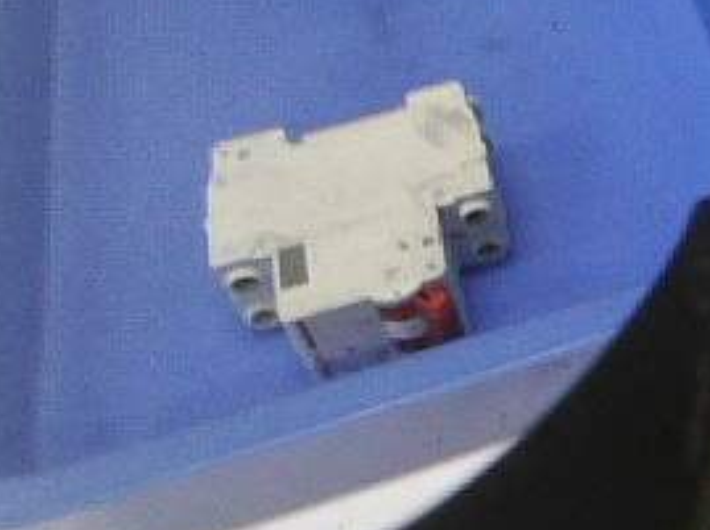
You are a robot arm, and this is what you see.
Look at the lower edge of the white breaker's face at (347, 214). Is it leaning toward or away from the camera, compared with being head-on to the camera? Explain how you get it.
Normal (right, down, forward): x=-0.24, y=-0.51, z=-0.83
Result: toward the camera
